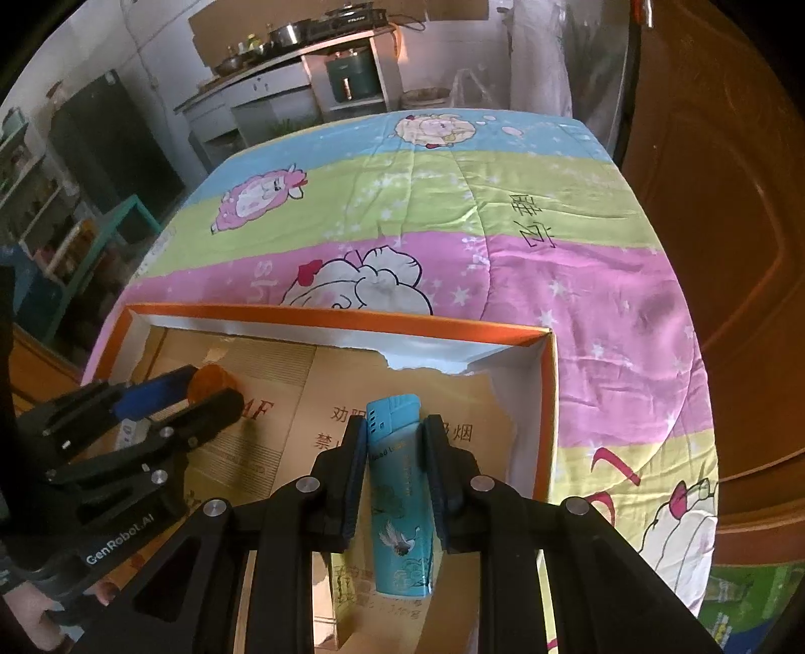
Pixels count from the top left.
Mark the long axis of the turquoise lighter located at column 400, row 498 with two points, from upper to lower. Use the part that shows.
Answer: column 394, row 395 and column 406, row 600
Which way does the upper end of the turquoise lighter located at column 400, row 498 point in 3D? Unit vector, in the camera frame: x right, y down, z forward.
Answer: x=-0.06, y=-0.83, z=0.56
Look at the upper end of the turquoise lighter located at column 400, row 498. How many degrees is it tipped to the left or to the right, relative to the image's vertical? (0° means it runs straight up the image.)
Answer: 3 degrees to the left
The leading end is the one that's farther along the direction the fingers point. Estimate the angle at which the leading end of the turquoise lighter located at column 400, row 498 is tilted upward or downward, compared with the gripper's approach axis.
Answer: 44 degrees upward
